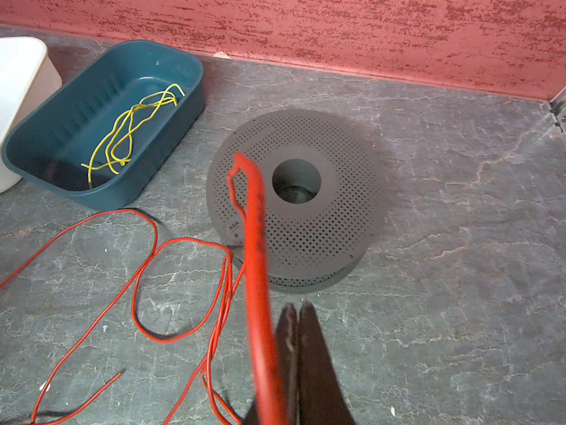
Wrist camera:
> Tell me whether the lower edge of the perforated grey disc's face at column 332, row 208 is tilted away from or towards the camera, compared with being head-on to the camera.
Towards the camera
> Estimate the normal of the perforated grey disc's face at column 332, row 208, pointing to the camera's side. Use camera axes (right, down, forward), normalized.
x=0.00, y=-0.43, z=-0.90
